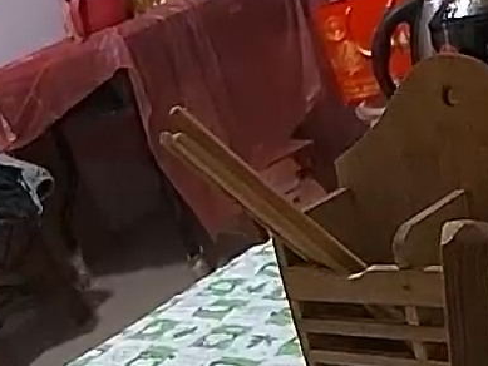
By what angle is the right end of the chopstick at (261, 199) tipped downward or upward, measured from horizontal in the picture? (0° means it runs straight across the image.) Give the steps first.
Ends: right (358, 278); left (165, 120)
Result: 39 degrees downward
